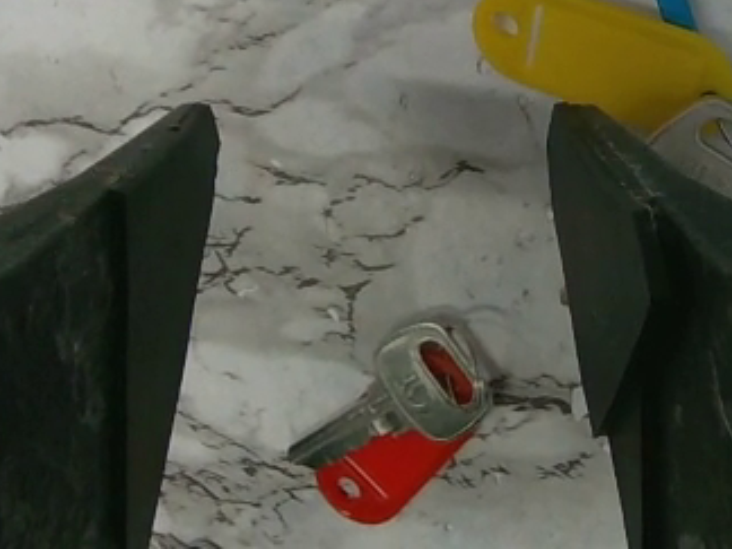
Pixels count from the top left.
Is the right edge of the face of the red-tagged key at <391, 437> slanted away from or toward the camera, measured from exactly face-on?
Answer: toward
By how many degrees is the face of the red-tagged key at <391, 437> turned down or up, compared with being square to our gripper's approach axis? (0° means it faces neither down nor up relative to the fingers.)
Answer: up by 40°
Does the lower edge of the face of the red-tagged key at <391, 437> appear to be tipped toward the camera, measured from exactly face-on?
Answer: no
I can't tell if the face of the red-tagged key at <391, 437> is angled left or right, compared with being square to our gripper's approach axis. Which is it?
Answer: left
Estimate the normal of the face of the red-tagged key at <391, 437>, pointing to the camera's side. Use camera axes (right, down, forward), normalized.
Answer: x=-0.41, y=0.43, z=-0.81
